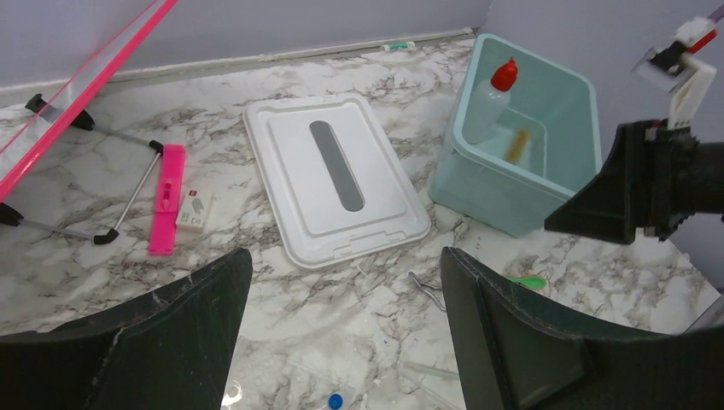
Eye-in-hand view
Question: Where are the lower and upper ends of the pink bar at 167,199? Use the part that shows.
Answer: 160,255 and 175,144

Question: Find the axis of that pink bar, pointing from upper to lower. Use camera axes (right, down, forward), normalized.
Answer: [0.12, 0.87, -0.47]

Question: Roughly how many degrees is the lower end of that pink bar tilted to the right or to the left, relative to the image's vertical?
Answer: 8° to the left

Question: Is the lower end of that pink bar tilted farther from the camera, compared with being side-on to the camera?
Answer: no

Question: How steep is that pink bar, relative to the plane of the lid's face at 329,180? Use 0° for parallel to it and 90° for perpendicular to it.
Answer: 3°

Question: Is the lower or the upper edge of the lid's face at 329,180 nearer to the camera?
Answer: the lower edge

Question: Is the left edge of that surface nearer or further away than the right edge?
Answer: nearer

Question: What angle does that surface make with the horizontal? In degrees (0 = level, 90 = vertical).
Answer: 0°

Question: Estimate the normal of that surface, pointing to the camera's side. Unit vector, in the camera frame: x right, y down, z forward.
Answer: [0.23, -0.53, -0.82]

